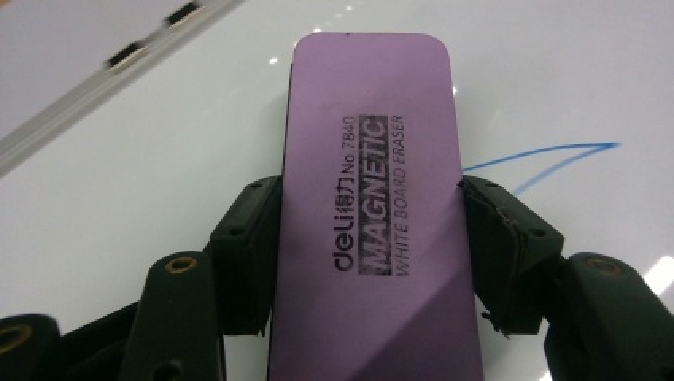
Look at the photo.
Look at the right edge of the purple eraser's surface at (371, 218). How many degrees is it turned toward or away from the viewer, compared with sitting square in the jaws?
0 deg
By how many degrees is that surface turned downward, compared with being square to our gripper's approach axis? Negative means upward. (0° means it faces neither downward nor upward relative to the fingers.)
-35
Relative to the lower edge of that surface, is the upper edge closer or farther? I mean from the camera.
farther
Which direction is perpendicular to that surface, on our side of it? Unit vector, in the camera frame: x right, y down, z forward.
x=-0.01, y=-0.31, z=-0.95
